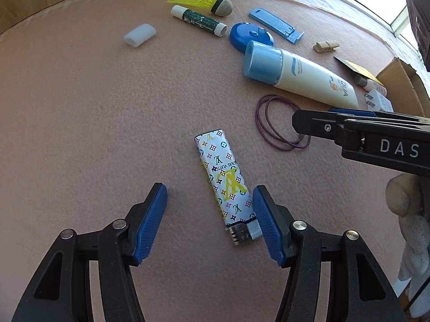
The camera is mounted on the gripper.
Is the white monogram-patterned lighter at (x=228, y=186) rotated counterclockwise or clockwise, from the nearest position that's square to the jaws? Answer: counterclockwise
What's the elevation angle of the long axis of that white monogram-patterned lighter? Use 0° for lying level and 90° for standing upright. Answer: 1°
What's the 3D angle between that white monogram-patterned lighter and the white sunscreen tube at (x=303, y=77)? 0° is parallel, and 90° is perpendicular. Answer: 62°
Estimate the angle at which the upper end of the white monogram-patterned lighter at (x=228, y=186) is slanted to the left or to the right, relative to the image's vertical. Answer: to the left by 20°
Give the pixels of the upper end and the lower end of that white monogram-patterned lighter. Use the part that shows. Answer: (x=208, y=131) and (x=248, y=241)
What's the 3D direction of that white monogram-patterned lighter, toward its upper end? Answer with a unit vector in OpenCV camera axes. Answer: x=-0.33, y=-0.93, z=0.17
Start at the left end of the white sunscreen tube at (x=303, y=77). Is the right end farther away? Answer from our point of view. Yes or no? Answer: yes
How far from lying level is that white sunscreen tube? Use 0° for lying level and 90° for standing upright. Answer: 2°
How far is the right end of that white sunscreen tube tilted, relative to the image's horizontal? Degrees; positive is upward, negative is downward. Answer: -22
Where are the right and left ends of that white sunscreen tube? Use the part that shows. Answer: (x=359, y=103) and (x=243, y=57)
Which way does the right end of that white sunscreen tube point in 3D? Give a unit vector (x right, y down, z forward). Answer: x=0.97, y=0.19, z=0.16
